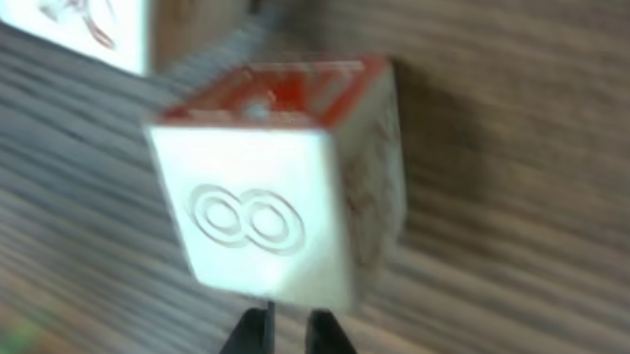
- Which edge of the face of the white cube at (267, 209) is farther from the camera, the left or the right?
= the left edge
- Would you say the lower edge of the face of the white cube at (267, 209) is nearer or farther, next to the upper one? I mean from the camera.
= farther
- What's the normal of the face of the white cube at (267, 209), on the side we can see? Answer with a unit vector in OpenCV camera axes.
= x=-0.32, y=0.52, z=-0.79
